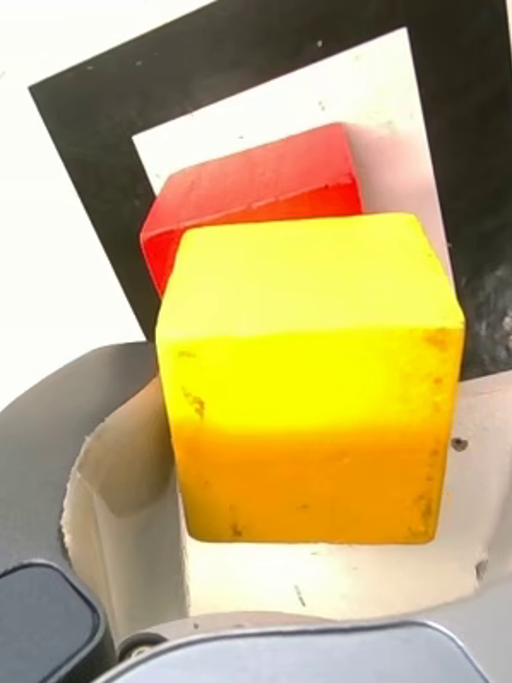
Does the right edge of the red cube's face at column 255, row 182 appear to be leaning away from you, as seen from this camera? nope
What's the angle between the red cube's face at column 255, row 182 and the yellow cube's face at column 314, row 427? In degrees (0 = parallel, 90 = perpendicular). 84 degrees
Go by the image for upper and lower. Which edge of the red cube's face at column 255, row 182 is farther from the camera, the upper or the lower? upper
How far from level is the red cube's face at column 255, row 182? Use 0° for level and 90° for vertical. 89 degrees
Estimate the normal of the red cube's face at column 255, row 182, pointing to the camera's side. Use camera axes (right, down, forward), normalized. (-0.25, -0.84, -0.49)
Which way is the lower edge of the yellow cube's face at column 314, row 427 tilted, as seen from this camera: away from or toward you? away
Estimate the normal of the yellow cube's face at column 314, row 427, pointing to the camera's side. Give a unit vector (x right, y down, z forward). (-0.02, 0.41, -0.91)
